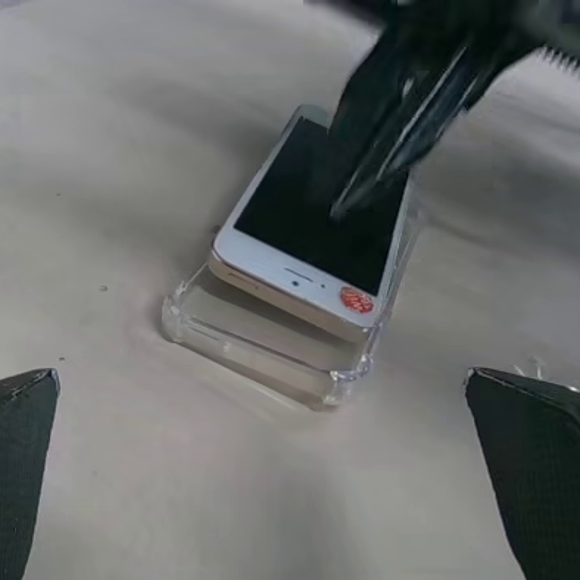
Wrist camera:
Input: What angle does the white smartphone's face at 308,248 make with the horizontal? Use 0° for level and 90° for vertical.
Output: 1°
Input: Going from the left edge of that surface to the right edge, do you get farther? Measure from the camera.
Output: Yes
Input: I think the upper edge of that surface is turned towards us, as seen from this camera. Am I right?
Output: No
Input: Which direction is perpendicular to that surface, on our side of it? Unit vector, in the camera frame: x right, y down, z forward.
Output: [0.32, -0.72, -0.62]
